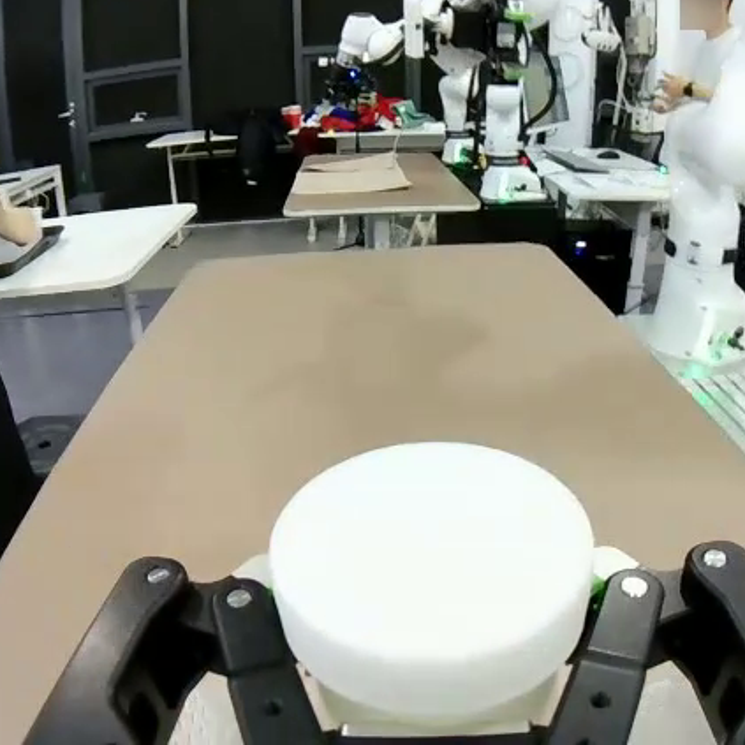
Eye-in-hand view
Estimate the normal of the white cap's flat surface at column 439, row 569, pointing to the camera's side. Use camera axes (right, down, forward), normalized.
x=-0.09, y=-0.87, z=-0.48
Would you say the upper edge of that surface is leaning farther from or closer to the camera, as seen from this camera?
farther
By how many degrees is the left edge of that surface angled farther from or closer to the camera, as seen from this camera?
farther by 3°
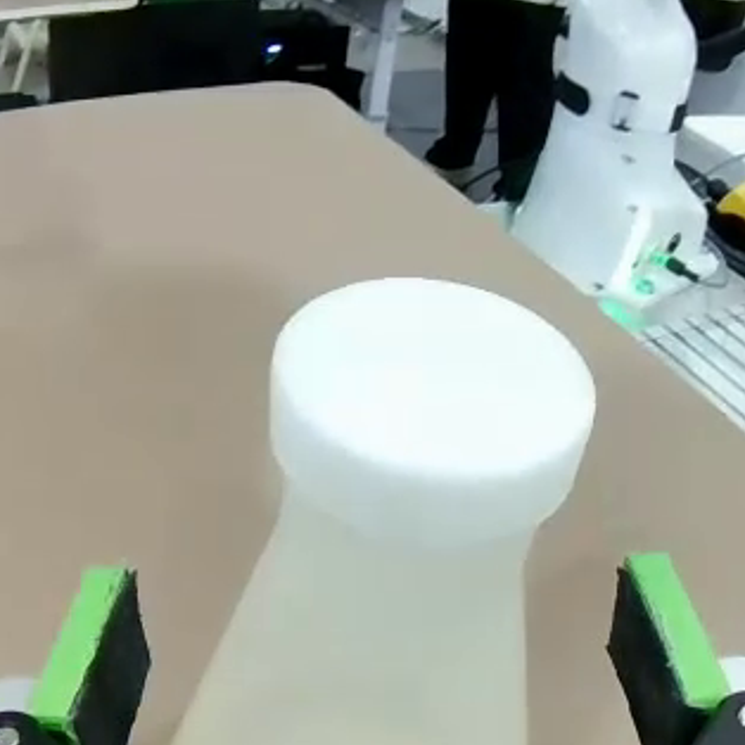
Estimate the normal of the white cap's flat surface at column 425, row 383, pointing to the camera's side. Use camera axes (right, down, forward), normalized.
x=0.12, y=-0.80, z=-0.59
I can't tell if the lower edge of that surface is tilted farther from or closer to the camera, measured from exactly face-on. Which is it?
closer
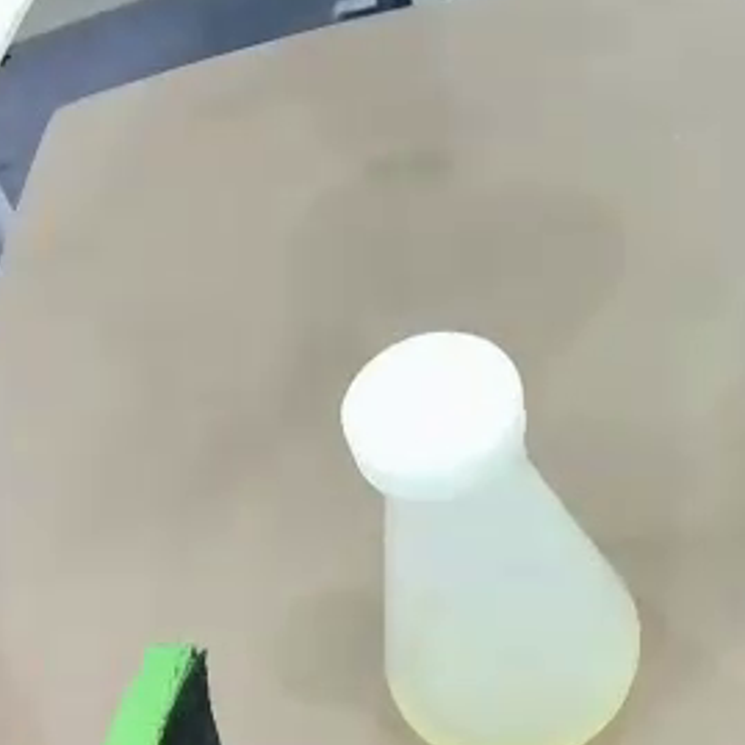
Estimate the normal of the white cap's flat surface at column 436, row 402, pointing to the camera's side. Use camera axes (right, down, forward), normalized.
x=-0.24, y=-0.69, z=-0.69
